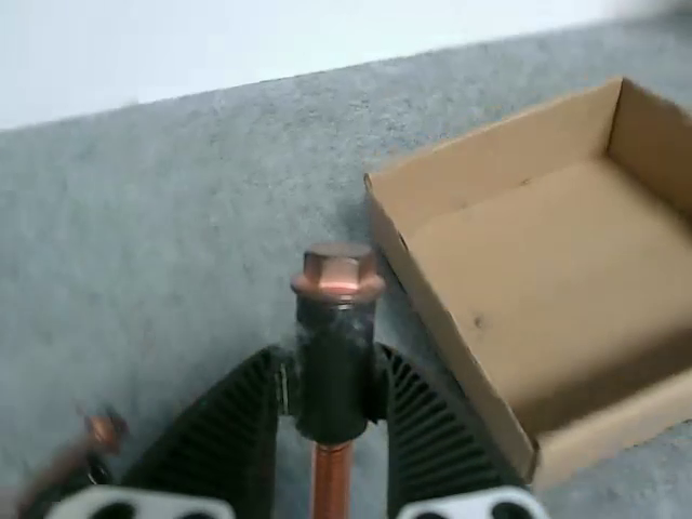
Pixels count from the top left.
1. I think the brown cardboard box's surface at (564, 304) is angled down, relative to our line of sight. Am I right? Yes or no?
no
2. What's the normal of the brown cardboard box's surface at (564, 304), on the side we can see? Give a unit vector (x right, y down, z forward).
[-0.20, -0.61, -0.77]
